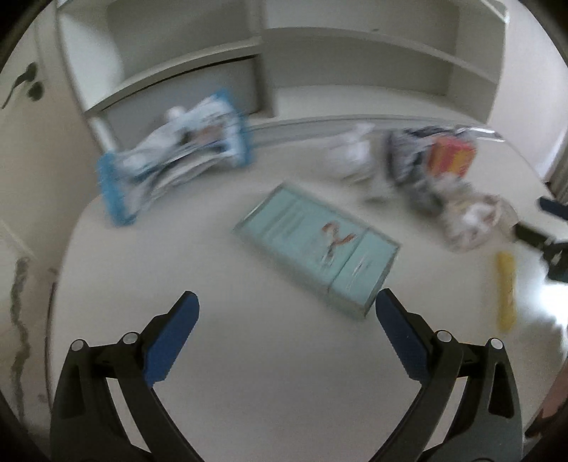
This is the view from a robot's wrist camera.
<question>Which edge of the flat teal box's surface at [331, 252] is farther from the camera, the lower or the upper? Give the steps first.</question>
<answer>Normal (right, down, forward): x=-0.09, y=-0.49, z=-0.87
Result: the upper edge</answer>
